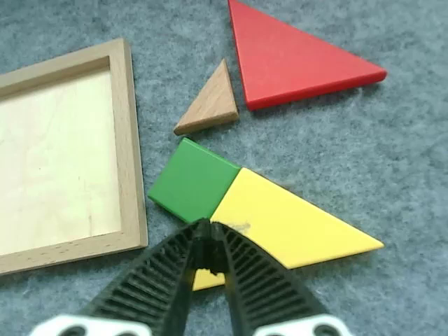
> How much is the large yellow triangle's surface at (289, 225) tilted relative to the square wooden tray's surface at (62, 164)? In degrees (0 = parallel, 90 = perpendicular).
1 degree
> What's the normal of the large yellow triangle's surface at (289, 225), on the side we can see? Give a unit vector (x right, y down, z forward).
x=-0.22, y=-0.26, z=-0.94
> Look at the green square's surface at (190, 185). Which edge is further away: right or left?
the left edge
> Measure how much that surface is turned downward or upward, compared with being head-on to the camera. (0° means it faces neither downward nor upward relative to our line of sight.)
14 degrees upward
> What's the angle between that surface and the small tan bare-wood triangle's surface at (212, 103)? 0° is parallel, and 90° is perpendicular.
3 degrees
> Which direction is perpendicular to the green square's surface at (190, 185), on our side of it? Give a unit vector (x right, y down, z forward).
x=-0.24, y=-0.28, z=-0.93
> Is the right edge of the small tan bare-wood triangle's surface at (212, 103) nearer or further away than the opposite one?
nearer
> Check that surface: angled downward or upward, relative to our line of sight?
upward
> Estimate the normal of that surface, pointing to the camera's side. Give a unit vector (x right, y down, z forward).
x=-0.22, y=-0.34, z=-0.91
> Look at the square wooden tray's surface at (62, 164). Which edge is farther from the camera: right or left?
the left edge
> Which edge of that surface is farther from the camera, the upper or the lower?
the upper edge
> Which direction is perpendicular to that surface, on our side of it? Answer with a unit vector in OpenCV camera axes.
x=-0.23, y=-0.27, z=-0.94
